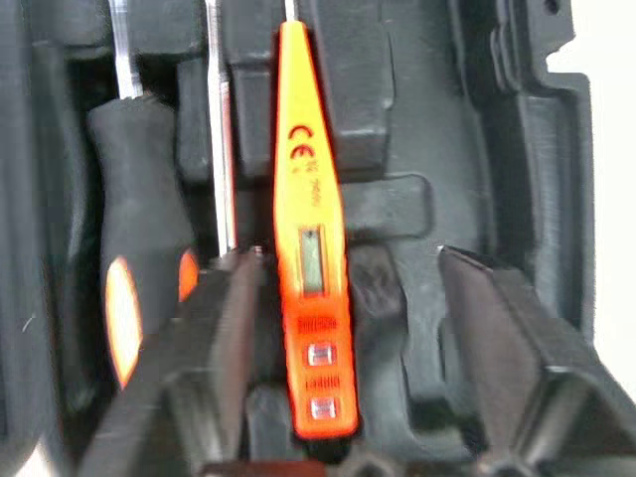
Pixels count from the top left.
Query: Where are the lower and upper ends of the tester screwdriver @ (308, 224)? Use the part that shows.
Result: (323, 438) and (293, 0)
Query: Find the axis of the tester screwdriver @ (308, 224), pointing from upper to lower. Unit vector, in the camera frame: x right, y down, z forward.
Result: (0.07, 1.00, -0.01)
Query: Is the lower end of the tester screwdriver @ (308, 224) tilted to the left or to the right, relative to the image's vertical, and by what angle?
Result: 4° right
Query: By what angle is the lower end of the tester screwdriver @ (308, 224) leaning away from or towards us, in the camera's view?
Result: 4° towards
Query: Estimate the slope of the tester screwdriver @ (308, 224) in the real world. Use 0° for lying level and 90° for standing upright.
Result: 1°
